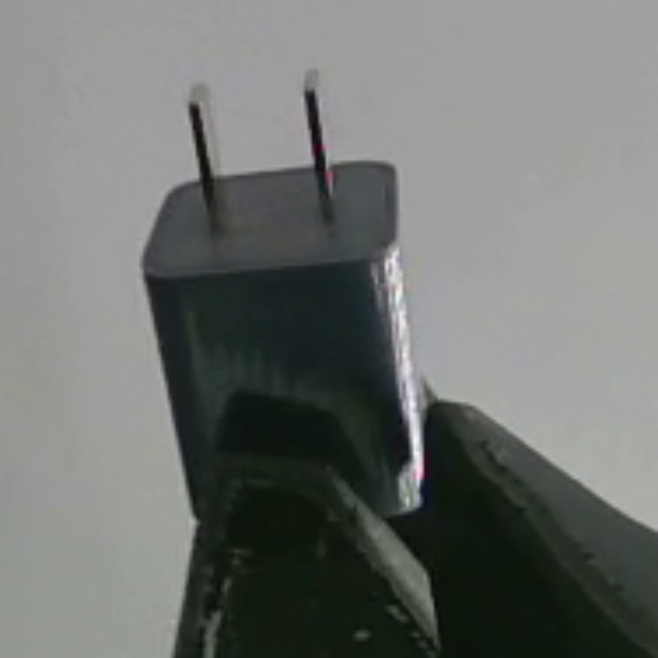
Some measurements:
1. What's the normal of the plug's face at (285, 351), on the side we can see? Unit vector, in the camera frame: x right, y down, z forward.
x=-0.02, y=0.47, z=-0.88
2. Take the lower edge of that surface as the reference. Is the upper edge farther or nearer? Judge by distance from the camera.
Nearer
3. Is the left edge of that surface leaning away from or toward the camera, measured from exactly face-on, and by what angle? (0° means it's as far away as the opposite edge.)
3 deg away from the camera
